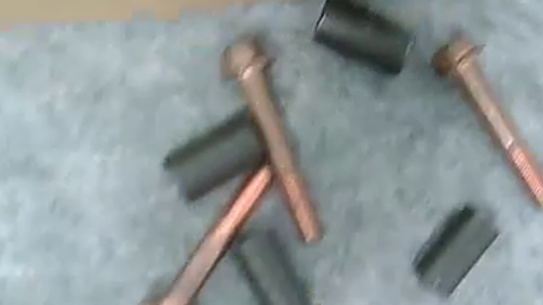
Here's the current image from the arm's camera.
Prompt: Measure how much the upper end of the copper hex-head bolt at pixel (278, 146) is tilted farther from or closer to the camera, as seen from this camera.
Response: 2 degrees farther.

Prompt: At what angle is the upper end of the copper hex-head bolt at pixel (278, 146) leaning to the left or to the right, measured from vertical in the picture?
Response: 21 degrees left.

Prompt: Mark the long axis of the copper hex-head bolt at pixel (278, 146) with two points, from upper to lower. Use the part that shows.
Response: (237, 40) and (315, 242)

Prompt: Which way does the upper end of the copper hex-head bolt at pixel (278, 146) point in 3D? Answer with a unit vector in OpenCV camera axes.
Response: x=-0.36, y=-0.93, z=0.02

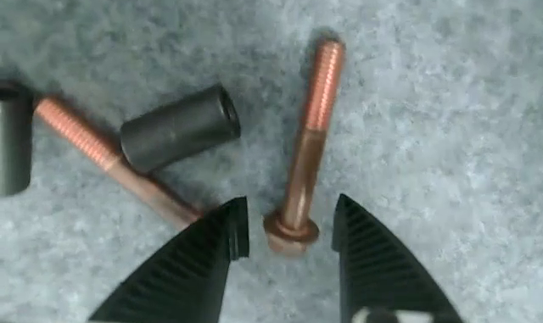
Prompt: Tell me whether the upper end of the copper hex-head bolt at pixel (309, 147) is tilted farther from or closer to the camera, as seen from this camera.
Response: Closer.

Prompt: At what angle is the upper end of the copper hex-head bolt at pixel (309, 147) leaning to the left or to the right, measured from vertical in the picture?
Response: 14 degrees right.

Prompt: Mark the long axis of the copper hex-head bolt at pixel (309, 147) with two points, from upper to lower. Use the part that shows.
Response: (335, 39) and (283, 254)

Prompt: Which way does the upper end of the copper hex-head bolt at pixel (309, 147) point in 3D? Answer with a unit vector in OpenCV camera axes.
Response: x=0.19, y=-0.92, z=-0.35

